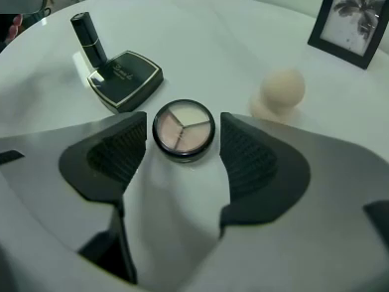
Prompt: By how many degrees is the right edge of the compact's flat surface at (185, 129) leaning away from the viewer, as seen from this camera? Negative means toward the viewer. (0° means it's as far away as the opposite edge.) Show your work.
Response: Normal (right, down, forward): x=-0.02, y=-0.25, z=-0.97
Result: -4

